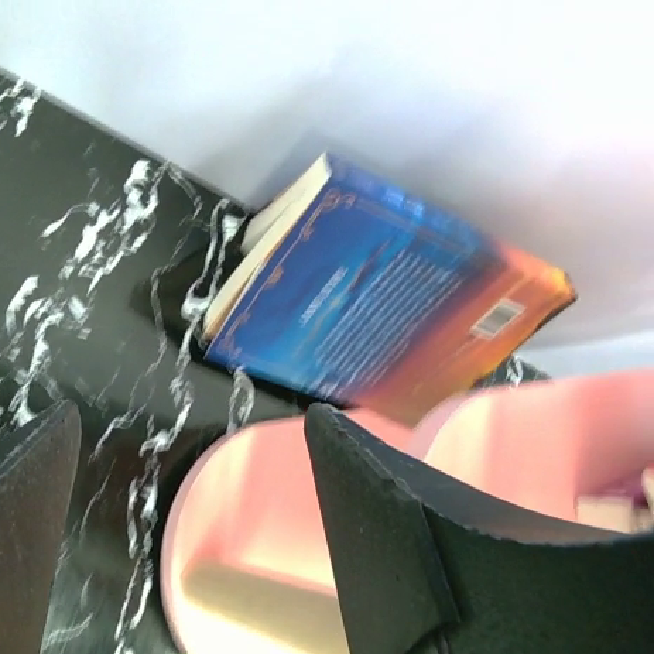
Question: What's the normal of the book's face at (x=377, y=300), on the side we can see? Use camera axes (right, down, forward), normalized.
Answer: x=0.23, y=0.66, z=-0.71

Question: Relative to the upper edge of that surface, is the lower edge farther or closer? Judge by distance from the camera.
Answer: Farther.

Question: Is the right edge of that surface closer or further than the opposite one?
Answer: Further.

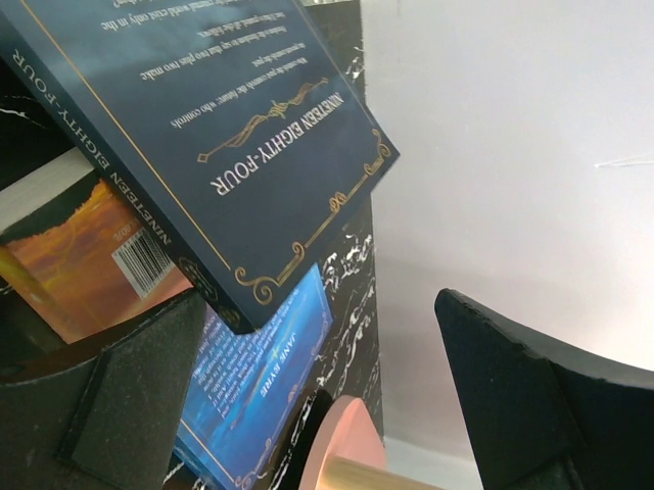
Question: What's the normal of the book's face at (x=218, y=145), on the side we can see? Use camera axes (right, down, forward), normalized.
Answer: x=0.71, y=-0.24, z=-0.66

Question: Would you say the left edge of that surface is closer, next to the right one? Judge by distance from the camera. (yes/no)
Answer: Yes.

